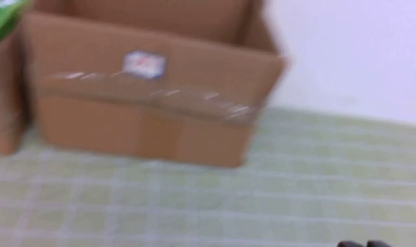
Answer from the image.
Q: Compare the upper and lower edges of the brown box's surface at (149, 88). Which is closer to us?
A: upper
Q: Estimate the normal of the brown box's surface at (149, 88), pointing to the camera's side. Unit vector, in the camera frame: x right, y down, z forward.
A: x=-0.01, y=0.68, z=-0.73
